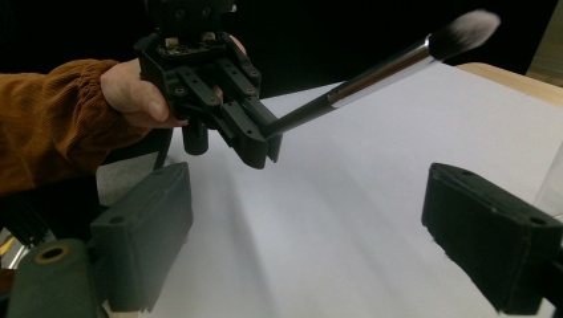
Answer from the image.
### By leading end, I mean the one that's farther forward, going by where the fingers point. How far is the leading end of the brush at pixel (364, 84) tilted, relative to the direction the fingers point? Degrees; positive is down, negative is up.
27

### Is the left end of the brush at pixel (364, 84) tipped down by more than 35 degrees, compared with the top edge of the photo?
No.

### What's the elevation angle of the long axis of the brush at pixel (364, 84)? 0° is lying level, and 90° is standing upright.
33 degrees.

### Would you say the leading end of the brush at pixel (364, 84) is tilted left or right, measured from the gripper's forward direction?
Left.

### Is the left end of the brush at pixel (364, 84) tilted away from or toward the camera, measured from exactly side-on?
Away from the camera.

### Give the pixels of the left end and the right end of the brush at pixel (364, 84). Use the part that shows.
(263, 134) and (498, 16)

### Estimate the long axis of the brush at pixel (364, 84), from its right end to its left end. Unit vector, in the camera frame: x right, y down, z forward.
x=-0.47, y=0.14, z=0.87

